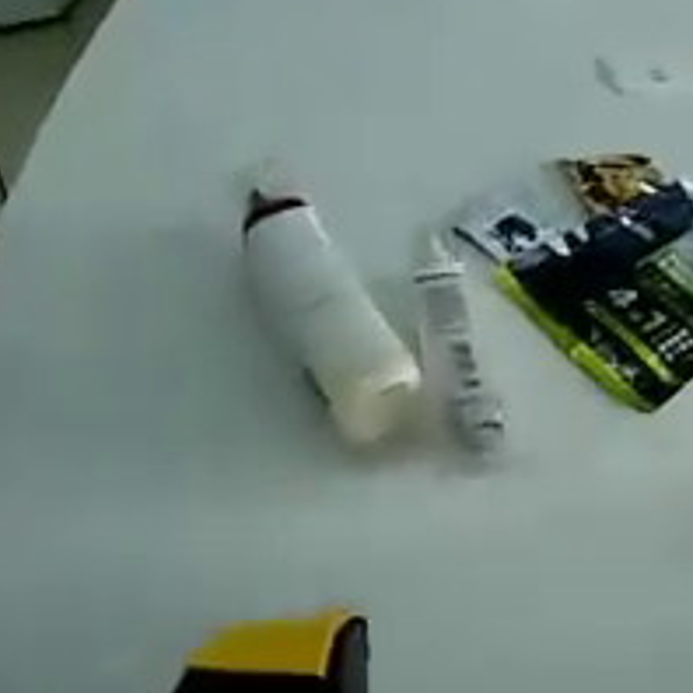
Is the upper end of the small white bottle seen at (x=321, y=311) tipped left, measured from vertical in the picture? yes
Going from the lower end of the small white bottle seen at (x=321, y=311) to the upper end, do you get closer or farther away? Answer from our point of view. farther away
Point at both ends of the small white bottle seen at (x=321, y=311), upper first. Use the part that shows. (x=253, y=191) and (x=398, y=427)
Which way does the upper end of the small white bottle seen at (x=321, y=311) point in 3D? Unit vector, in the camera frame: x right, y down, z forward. [-0.45, -0.66, 0.60]
